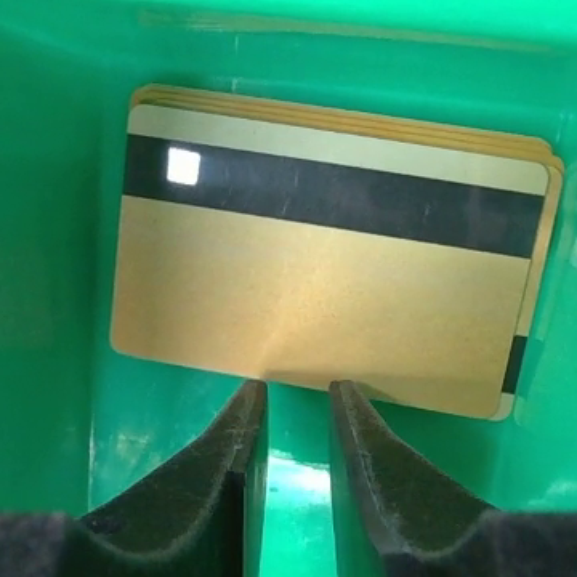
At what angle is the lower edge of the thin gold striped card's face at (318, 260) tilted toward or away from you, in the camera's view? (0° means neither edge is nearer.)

13° away

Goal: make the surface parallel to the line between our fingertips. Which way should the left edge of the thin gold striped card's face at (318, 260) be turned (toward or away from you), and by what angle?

turn it 7° toward me

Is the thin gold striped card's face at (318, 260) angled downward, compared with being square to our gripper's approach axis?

nope

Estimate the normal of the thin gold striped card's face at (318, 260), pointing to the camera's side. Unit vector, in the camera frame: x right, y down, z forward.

(-0.14, 0.27, -0.95)

